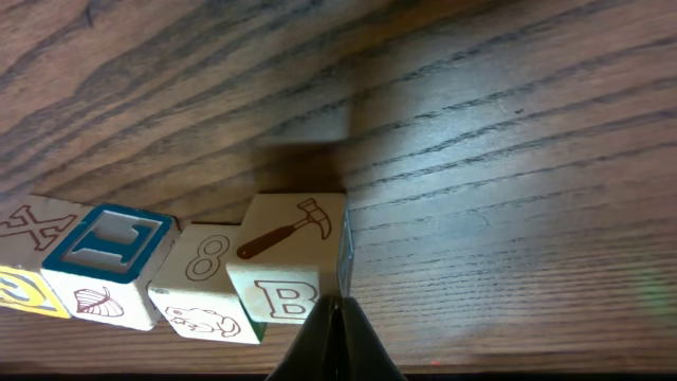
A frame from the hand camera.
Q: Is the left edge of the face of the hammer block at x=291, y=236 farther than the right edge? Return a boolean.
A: True
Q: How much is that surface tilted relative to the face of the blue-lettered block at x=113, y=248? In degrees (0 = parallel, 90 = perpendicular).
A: 13°
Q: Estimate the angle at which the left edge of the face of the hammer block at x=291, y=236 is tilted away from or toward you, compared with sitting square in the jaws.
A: 5° away
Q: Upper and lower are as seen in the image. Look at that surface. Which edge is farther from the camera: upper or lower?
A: Upper
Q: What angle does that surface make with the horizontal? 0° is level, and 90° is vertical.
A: 88°
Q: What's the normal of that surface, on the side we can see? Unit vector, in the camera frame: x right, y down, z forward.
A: x=-0.07, y=-0.75, z=-0.66
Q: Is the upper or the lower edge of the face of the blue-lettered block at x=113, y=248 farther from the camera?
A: Upper
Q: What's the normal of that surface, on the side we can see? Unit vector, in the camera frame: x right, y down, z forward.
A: x=0.15, y=-0.75, z=-0.64
